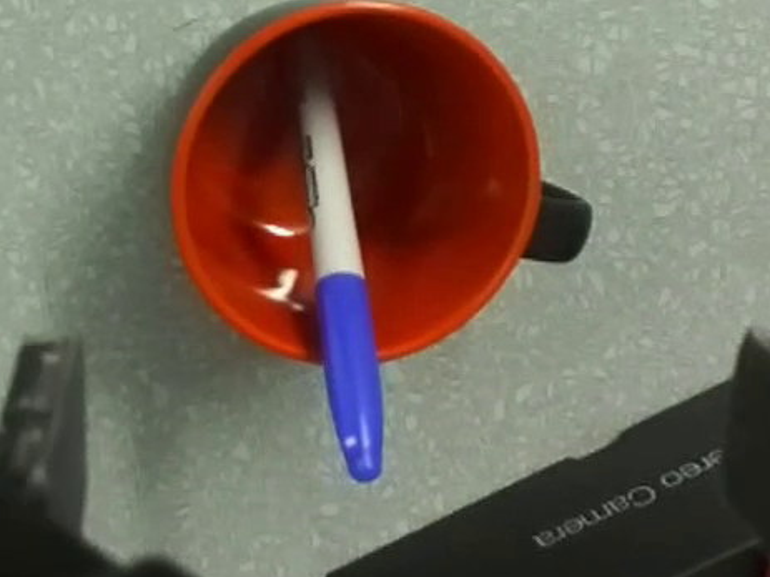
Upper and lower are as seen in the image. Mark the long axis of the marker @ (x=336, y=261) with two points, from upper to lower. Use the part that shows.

(x=309, y=44) and (x=363, y=482)

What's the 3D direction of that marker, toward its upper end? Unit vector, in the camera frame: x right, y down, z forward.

(-0.12, -0.84, 0.54)

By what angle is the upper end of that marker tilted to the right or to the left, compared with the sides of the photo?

left by 7 deg

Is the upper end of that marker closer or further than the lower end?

further

